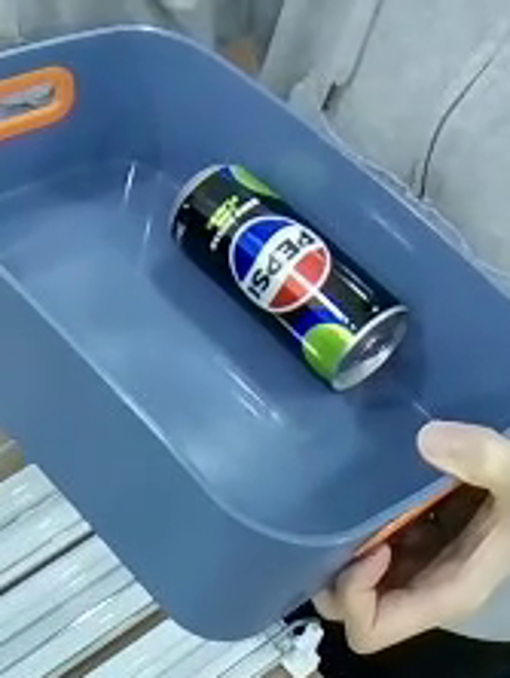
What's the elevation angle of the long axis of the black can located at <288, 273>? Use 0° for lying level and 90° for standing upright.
4°
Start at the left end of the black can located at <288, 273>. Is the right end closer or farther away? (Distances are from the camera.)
closer
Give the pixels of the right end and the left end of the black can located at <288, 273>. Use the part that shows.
<386, 361> and <185, 188>
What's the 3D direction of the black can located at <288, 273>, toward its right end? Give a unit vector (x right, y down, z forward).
(0.69, 0.64, -0.34)
